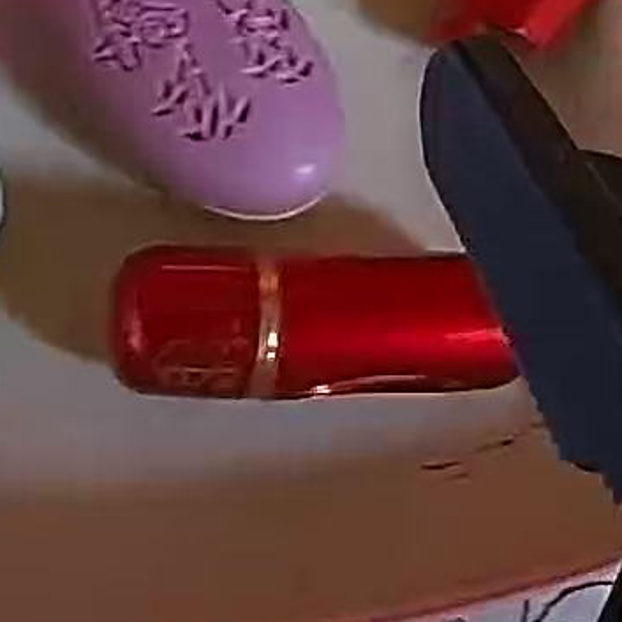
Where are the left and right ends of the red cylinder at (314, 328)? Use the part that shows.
(109, 318) and (518, 324)
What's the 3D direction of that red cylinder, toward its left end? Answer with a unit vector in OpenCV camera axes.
[-0.97, -0.04, -0.23]
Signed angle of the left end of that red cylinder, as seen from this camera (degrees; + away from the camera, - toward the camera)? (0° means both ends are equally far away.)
-14
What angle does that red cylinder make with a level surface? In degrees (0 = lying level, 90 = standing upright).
0 degrees
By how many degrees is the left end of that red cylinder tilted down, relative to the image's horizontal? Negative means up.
-1
